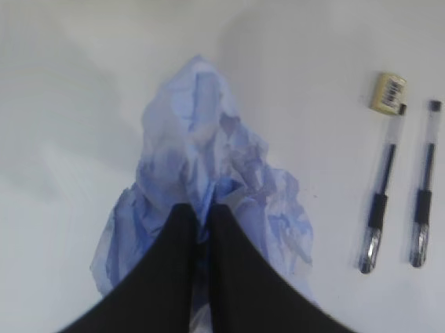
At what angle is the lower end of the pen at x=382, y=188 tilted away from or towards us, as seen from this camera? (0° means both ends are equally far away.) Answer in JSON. {"direction": "towards", "degrees": 7}
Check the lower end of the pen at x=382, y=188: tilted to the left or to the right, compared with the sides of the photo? left
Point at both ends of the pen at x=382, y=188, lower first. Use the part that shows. x=365, y=273 and x=400, y=104
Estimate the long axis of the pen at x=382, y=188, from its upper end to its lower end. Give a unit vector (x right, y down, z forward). (-0.26, 0.96, -0.08)
